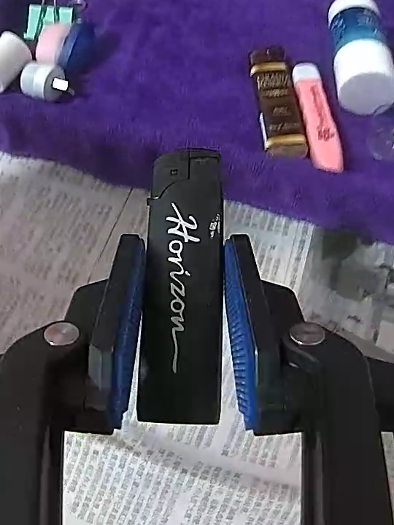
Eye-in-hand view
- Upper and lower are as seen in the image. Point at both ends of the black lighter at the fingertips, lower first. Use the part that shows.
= column 179, row 424 and column 190, row 148
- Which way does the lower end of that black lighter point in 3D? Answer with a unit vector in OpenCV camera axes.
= x=-0.03, y=0.98, z=-0.20
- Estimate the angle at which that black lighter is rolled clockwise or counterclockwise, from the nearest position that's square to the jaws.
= Clockwise by 3 deg.
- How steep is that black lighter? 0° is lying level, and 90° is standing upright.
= 11 deg.
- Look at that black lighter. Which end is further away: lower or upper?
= Upper.
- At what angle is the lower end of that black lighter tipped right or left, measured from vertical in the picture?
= Left by 2 deg.
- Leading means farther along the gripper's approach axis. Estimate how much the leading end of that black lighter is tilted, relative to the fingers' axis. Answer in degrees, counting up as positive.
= 47
